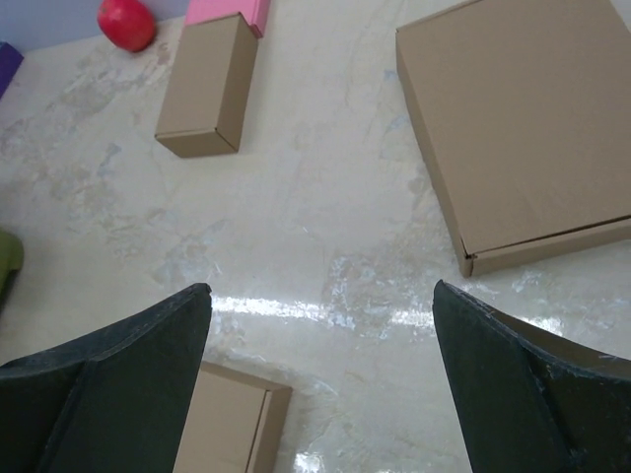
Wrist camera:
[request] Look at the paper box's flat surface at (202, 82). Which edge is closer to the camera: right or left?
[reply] The right edge.
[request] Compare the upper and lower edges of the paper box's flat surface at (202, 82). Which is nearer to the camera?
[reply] The lower edge.
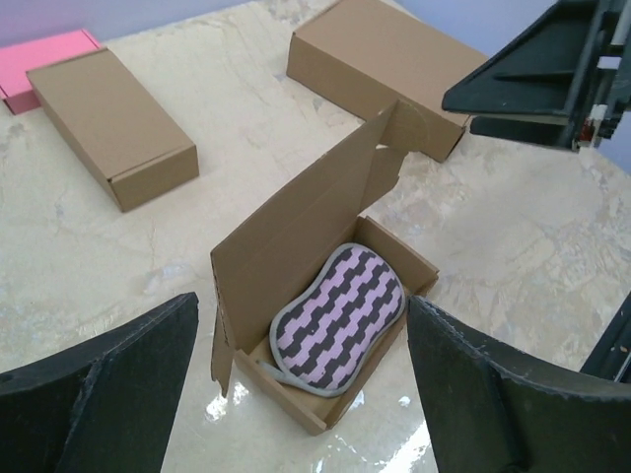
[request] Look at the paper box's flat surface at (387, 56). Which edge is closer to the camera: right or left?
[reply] The left edge.
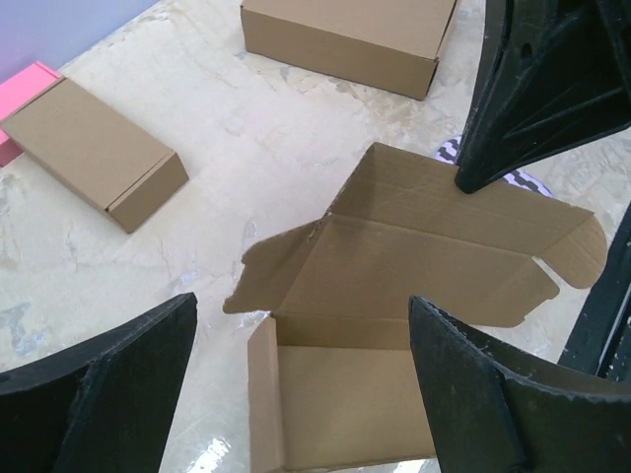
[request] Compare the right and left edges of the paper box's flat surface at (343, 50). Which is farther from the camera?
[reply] The left edge.
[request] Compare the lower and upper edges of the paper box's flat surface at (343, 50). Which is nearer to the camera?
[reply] The upper edge.
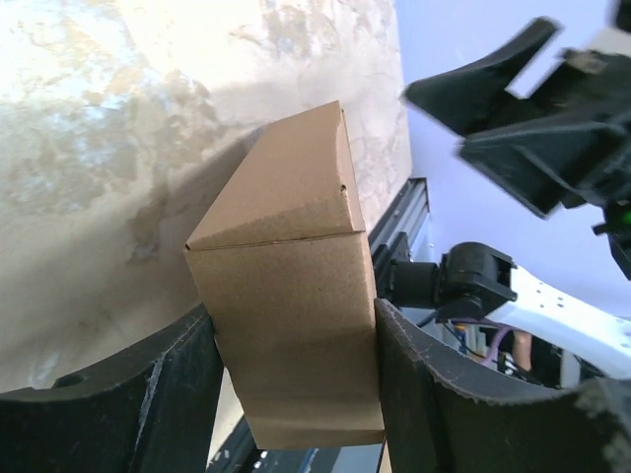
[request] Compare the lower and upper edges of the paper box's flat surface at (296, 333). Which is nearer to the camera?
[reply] The upper edge.
